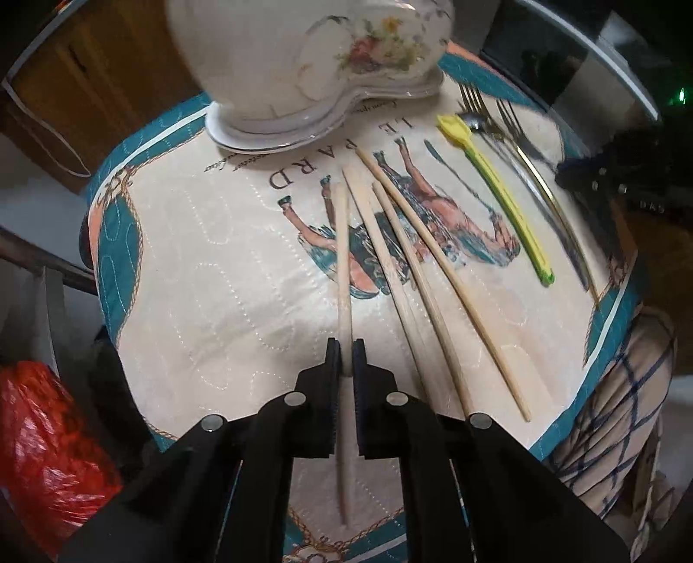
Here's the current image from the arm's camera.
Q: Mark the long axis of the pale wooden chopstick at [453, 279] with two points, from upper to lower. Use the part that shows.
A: [357, 147] and [527, 422]
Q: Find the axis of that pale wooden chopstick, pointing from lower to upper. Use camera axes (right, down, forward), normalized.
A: x=-0.50, y=-0.84, z=0.19
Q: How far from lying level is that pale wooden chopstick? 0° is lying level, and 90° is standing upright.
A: 0 deg
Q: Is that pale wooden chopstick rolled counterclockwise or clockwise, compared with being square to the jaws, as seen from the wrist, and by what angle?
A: 34 deg counterclockwise
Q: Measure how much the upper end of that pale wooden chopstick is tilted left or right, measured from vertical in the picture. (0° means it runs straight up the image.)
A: 32 deg left
